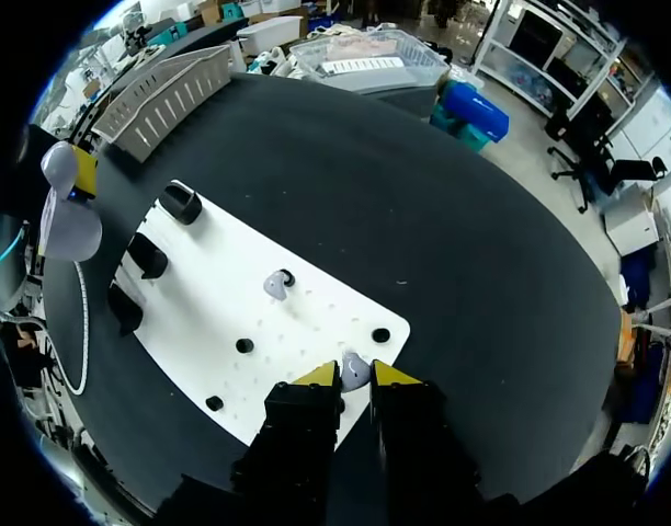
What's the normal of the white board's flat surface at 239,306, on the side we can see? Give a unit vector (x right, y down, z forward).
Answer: (-0.03, -0.30, -0.95)
